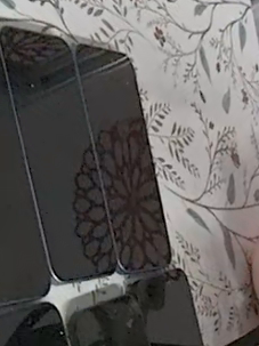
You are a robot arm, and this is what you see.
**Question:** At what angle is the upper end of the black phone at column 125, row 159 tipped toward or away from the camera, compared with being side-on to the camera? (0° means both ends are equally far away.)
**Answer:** Away by 11 degrees.

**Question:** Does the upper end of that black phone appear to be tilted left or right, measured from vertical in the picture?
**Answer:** Left.

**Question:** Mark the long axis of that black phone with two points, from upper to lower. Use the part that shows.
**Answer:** column 100, row 39 and column 148, row 271

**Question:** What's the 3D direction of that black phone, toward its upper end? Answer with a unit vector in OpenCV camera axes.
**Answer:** (-0.22, -0.96, 0.18)

